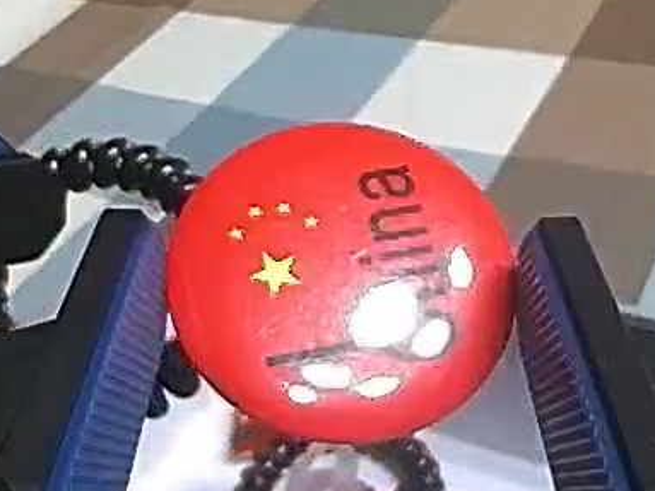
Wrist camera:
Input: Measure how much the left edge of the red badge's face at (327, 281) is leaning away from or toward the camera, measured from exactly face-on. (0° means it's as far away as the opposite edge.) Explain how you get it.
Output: Normal (right, down, forward): [0.06, -0.39, -0.92]
Result: 3° toward
